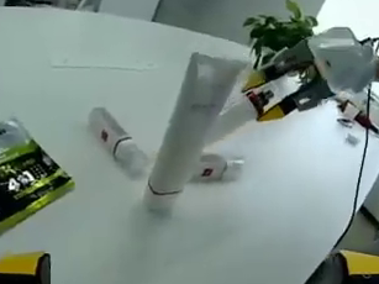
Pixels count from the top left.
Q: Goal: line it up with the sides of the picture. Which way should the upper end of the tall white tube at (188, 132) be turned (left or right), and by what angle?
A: turn it 22 degrees left
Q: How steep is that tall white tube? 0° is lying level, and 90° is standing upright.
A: 88 degrees
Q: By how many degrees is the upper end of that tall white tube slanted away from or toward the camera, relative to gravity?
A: 1 degree away
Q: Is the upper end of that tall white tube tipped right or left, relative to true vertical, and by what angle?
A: 2 degrees left
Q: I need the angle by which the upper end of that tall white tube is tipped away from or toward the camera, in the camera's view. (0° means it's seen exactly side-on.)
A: 32 degrees toward
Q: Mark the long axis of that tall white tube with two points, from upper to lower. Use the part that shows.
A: (221, 52) and (156, 211)
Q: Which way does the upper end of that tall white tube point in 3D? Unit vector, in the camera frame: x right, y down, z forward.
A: [0.33, -0.79, -0.51]
